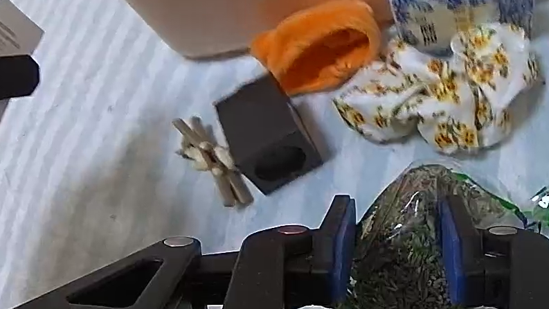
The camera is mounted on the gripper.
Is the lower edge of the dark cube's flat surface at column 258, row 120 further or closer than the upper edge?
closer
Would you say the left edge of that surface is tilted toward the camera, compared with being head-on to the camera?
nope
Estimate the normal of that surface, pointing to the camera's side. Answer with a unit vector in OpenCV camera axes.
x=-0.41, y=-0.46, z=-0.78
